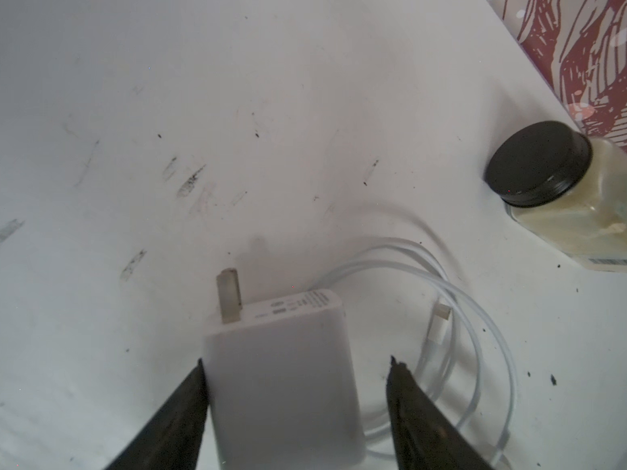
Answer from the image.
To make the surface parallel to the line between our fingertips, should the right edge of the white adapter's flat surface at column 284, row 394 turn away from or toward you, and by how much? turn it toward me by 7 degrees
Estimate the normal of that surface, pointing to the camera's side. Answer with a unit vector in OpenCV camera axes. x=0.20, y=0.01, z=-0.98
